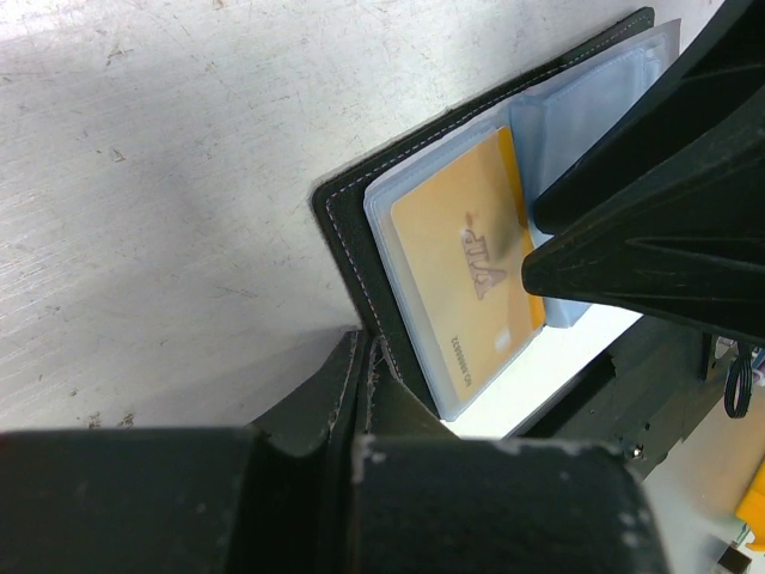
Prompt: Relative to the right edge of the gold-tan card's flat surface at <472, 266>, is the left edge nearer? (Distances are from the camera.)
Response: Yep

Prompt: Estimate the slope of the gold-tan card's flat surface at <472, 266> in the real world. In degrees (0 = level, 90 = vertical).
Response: 2 degrees

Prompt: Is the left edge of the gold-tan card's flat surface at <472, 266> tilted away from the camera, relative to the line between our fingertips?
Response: Nope

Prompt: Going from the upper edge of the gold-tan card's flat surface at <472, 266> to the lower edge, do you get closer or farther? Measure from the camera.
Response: Farther

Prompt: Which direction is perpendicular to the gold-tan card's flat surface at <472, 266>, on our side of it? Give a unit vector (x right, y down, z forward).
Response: x=0.56, y=0.26, z=-0.78

